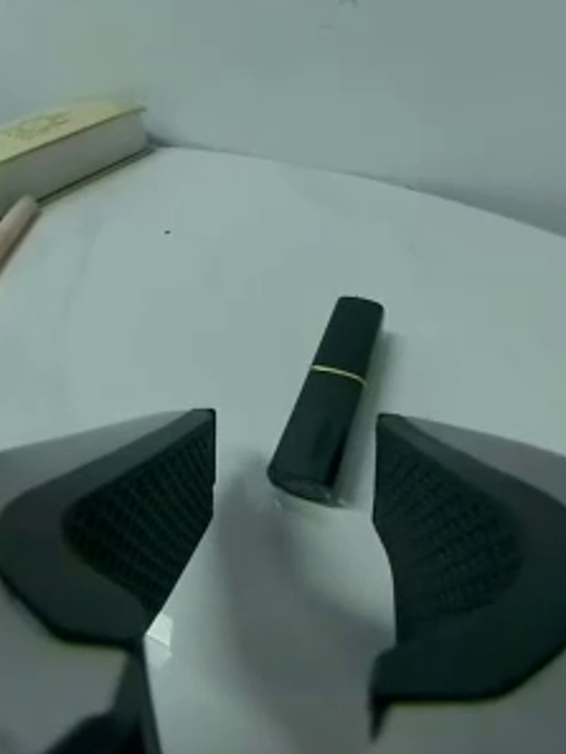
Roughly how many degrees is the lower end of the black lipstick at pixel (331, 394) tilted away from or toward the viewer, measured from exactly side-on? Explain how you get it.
Ends: lower (293, 495); upper (363, 298)
Axis, upper to lower (right, down, forward): (-0.37, 0.81, -0.46)
Result: Toward the viewer by 30 degrees
